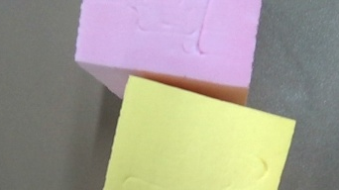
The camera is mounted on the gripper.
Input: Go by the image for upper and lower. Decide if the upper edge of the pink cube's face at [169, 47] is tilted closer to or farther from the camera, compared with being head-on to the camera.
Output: Farther from the camera
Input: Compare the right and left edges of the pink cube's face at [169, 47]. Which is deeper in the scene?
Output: The left edge
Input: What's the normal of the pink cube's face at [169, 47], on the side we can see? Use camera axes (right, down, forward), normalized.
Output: [-0.16, -0.25, -0.96]
